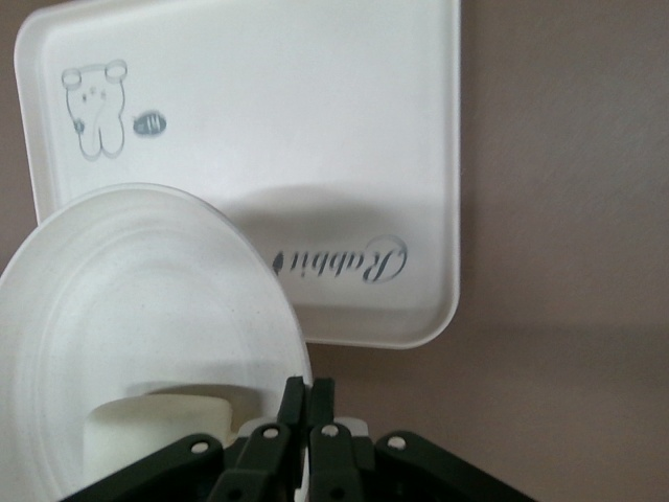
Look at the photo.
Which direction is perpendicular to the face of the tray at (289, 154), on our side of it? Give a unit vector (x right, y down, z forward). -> [-0.30, 0.14, -0.95]
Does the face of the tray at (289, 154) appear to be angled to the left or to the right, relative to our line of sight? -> Left
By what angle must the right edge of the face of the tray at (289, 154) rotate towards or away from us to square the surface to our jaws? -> Turn it 17° away from us
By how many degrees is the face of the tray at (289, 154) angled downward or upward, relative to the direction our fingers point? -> 2° down
